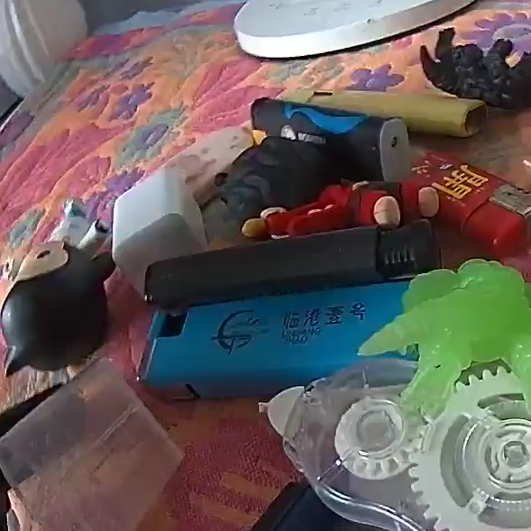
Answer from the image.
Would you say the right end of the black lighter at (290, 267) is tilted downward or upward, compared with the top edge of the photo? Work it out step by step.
Ends: right (437, 247); left (146, 292)
Result: Up.
